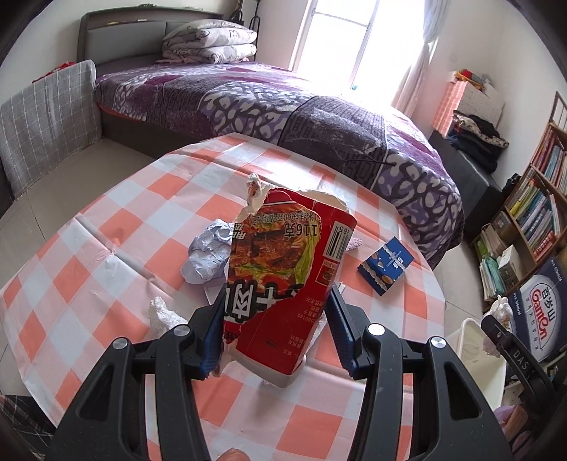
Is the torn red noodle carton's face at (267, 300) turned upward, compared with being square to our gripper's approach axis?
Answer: yes
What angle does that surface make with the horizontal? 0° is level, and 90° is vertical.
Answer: 43 deg
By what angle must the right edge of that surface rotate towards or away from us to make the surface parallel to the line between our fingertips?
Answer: turn it 4 deg away from us
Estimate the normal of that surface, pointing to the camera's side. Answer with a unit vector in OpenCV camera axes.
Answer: [-0.04, -0.05, -1.00]
